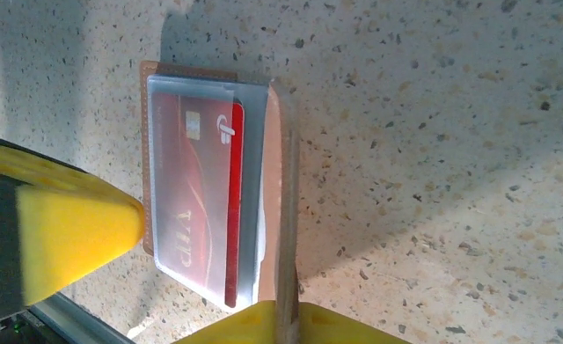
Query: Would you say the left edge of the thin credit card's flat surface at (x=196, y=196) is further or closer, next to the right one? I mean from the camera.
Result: further
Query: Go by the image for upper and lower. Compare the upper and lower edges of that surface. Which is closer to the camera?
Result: the upper edge
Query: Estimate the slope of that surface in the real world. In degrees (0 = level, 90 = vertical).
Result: 1 deg
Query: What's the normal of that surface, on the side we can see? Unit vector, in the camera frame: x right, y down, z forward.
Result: [-0.58, 0.18, -0.79]
